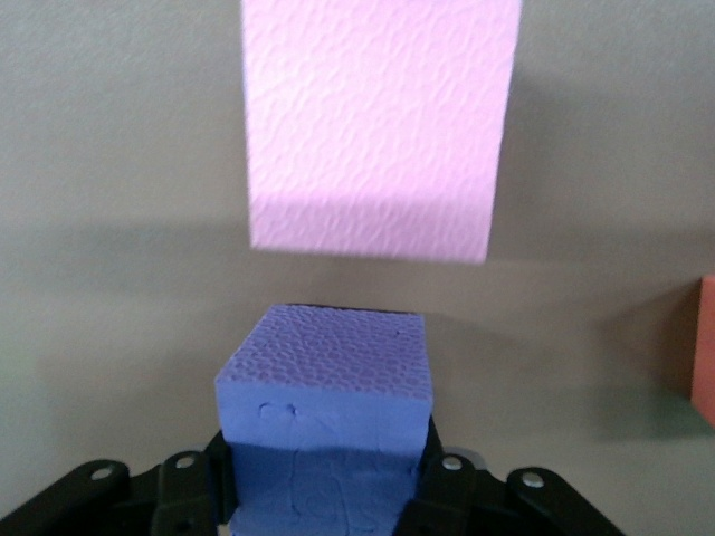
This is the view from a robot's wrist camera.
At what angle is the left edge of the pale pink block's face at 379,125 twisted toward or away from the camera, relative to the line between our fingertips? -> Away by 3 degrees
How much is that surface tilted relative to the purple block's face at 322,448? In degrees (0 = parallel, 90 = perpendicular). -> 5 degrees
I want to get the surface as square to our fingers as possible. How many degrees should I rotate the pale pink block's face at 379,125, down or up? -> Turn it up by 15 degrees
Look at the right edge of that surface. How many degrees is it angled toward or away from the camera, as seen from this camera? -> Toward by 1 degree
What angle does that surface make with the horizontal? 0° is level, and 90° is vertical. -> 2 degrees
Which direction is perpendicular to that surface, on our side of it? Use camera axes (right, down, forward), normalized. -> x=-0.06, y=0.33, z=-0.94
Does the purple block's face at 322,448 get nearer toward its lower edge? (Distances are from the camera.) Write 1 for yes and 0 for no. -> 0
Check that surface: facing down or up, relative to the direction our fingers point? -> Down
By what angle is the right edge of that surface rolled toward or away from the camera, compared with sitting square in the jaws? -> Toward by 5 degrees
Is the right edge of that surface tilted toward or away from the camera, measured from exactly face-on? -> Toward
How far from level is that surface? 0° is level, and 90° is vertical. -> 3 degrees
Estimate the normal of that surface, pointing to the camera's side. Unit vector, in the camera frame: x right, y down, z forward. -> x=-0.09, y=0.26, z=-0.96
